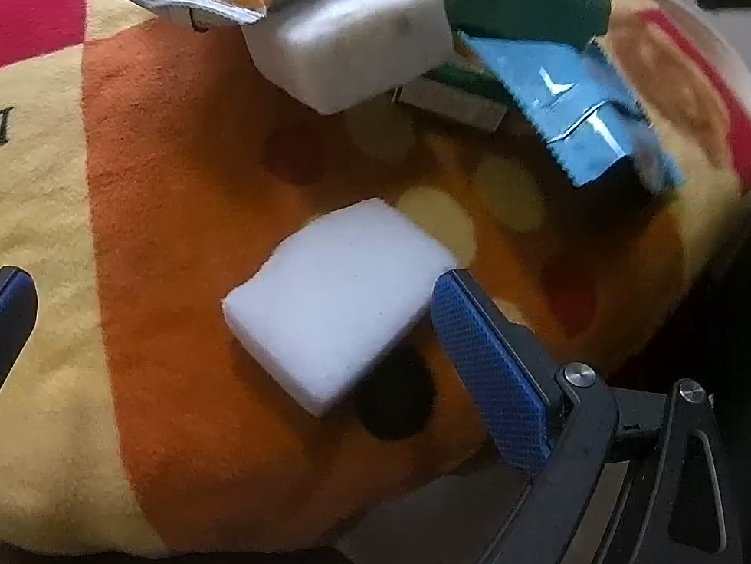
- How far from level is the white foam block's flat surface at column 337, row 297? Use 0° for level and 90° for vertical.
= 2°
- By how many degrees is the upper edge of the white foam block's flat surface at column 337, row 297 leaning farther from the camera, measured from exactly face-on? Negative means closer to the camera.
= 23
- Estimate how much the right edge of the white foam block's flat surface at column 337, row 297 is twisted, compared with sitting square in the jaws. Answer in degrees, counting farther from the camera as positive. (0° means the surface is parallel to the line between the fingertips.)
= -5
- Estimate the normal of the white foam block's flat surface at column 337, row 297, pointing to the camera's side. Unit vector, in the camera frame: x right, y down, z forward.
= (0.17, -0.42, -0.89)
